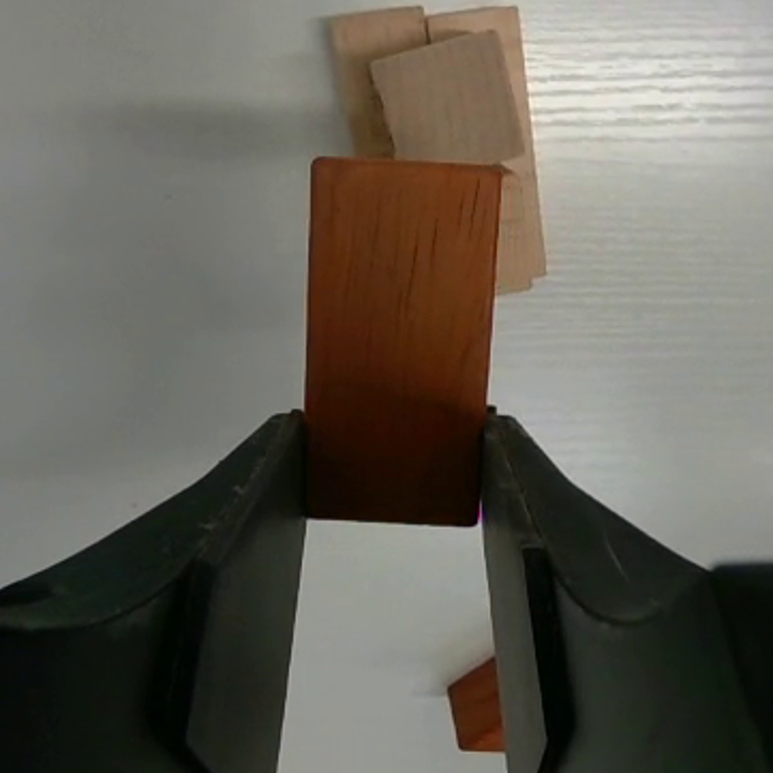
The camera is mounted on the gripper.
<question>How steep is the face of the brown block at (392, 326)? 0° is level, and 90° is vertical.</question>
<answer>11°</answer>
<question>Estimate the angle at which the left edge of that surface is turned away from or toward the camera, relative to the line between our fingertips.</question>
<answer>3° away</answer>
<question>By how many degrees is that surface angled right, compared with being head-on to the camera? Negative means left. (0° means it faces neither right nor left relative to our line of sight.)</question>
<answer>-5</answer>
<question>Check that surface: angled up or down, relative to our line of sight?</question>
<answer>down</answer>
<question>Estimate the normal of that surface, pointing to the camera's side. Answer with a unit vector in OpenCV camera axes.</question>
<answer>(-0.09, 0.26, -0.96)</answer>
